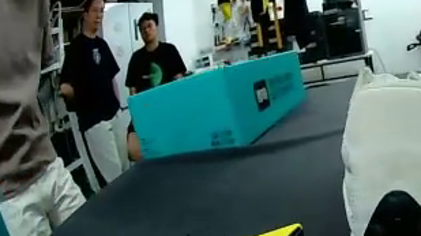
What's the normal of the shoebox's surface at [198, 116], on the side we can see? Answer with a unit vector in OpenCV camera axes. (-0.57, 0.30, -0.76)
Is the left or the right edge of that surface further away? left
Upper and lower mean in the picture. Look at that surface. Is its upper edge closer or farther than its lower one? closer
